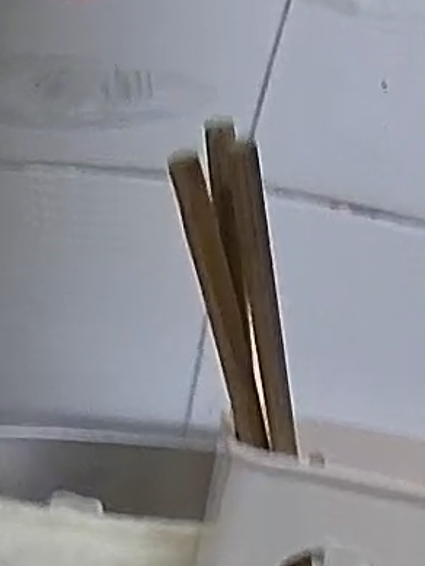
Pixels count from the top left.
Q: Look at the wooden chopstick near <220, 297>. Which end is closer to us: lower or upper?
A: upper
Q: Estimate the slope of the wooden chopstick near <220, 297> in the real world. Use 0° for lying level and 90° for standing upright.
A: 61°
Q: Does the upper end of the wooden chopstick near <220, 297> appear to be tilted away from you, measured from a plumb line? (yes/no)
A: no
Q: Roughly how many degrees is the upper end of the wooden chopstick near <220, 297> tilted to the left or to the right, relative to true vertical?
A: 23° left
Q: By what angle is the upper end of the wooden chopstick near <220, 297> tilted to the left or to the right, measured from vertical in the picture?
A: 14° left
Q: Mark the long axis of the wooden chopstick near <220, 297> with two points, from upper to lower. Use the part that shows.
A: <182, 151> and <257, 447>
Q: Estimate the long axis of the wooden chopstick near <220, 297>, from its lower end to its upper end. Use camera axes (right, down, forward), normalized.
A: (-0.23, -0.90, -0.37)
